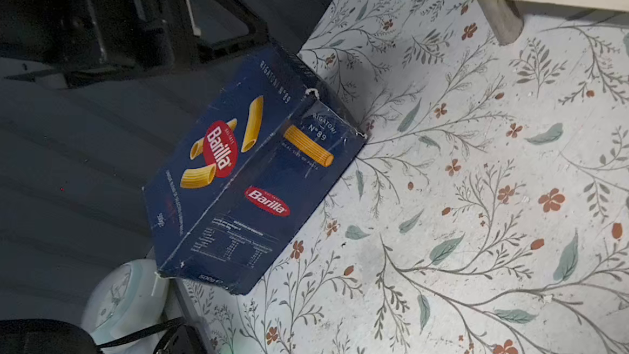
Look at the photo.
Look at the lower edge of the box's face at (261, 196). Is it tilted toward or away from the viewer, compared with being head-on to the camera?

Away

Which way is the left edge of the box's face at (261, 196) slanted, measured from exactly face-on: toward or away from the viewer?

Toward

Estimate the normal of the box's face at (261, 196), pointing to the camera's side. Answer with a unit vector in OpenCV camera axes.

x=0.27, y=0.43, z=-0.86

